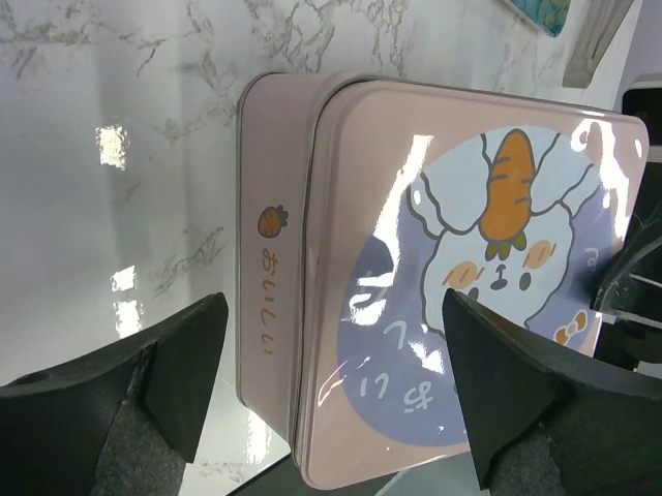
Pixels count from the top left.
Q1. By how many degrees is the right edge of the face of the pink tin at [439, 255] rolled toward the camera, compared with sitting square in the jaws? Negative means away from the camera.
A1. -28

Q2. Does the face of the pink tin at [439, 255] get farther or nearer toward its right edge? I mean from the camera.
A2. farther

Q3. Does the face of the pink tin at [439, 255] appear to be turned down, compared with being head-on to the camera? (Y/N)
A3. Y

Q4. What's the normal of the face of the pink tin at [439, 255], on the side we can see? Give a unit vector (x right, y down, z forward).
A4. (0.45, 0.30, -0.84)

